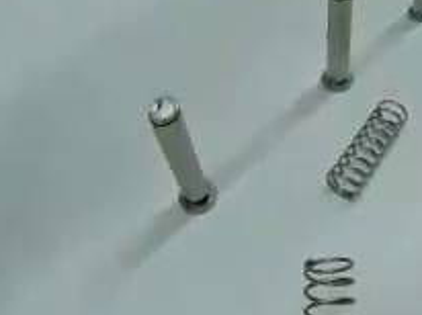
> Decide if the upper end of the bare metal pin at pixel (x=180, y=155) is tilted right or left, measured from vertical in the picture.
Left.
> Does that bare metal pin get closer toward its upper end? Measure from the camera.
Yes.
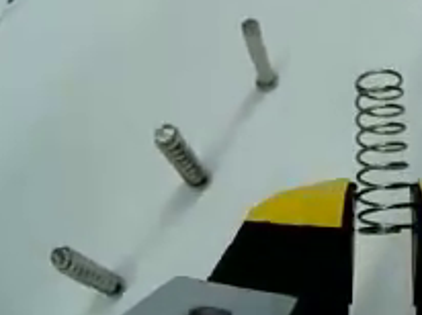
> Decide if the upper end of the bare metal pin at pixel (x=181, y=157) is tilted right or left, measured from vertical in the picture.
Left.
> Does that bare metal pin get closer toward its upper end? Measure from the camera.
Yes.
